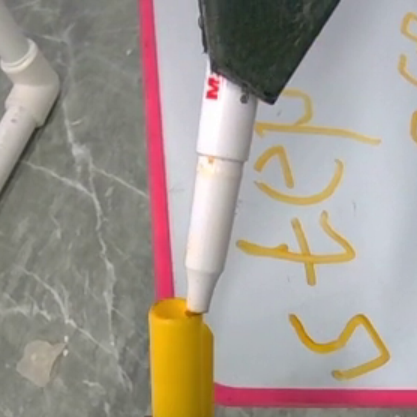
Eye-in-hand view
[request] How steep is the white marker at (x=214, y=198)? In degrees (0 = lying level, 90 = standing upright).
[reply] 43 degrees
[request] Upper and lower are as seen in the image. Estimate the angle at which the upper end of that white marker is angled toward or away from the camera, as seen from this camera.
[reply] 14 degrees toward the camera
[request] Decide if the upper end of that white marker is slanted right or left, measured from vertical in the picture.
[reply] right
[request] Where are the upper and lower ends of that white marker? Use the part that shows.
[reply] (x=233, y=75) and (x=197, y=313)
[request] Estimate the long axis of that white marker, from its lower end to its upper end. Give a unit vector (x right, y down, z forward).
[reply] x=0.15, y=-0.96, z=-0.25
